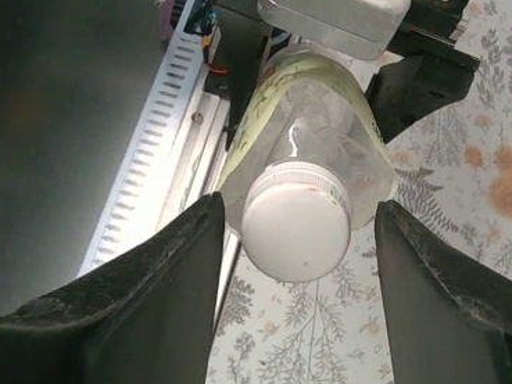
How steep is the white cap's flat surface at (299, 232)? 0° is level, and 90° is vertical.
45°
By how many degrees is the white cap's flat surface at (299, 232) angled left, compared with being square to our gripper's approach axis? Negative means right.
2
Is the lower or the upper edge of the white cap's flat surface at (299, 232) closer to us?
the upper edge
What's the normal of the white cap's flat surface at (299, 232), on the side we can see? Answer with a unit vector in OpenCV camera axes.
(-0.11, 0.47, -0.87)
